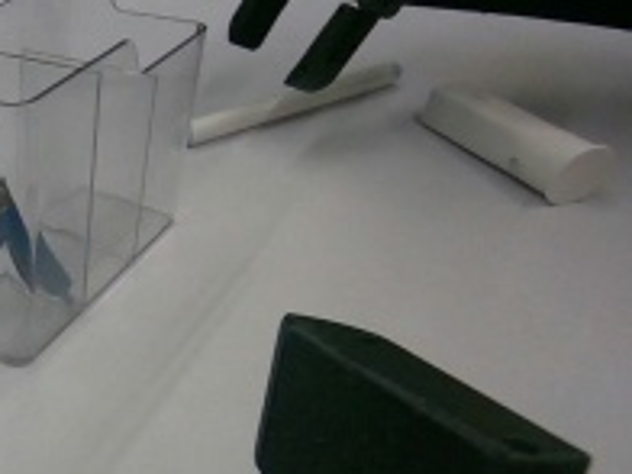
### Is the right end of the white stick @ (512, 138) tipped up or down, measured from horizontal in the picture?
Down.

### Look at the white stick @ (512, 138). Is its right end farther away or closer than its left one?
Closer.

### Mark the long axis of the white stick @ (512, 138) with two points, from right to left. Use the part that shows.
(601, 185) and (431, 95)

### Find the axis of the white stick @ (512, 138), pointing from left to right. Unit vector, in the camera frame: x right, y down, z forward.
x=0.53, y=0.53, z=-0.66

